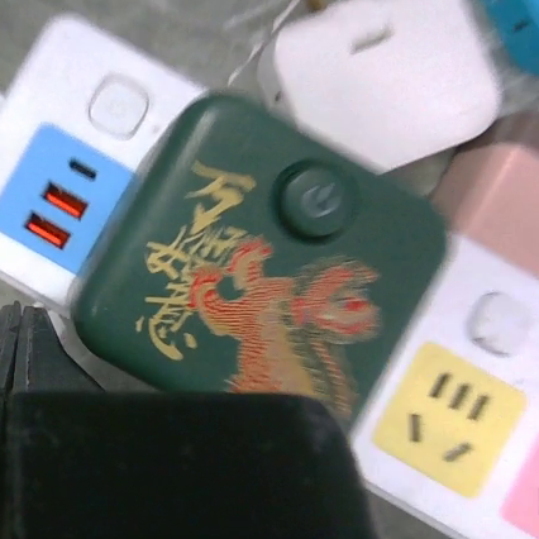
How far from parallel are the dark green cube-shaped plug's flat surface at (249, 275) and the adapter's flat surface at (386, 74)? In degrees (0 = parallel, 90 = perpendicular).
3°.
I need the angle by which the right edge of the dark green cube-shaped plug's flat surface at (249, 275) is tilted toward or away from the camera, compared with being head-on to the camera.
Away by 19°.
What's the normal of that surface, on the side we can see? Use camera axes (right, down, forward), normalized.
[0.35, 0.02, -0.94]
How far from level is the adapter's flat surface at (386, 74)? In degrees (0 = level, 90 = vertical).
1°.
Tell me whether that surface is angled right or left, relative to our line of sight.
Right.
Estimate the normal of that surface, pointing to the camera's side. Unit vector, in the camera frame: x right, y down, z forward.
[0.36, -0.02, -0.93]
